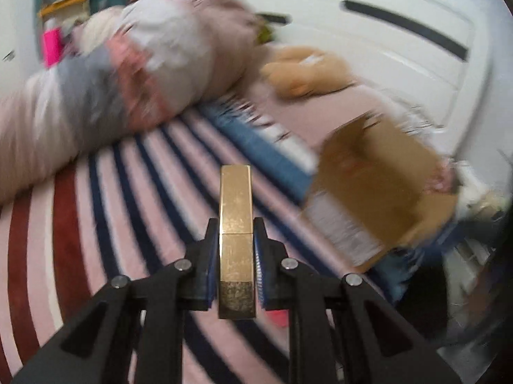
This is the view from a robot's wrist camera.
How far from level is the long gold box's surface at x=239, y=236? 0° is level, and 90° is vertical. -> 14°
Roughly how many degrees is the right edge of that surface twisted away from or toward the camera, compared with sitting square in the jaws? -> 5° toward
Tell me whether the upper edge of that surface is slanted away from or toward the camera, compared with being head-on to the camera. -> away
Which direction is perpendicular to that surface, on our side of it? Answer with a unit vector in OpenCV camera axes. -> [0.02, -0.47, -0.88]
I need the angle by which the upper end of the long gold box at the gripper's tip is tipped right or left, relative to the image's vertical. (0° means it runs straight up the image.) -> 1° left
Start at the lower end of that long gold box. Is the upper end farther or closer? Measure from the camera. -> farther
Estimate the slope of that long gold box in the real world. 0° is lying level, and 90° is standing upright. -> 13°
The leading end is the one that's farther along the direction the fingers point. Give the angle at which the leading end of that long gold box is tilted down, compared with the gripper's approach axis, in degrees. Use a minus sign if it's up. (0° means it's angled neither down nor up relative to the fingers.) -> -40
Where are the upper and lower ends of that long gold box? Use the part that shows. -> x=235, y=164 and x=237, y=320
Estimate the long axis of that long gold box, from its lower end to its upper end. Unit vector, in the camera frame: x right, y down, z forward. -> [-0.06, -0.88, 0.47]
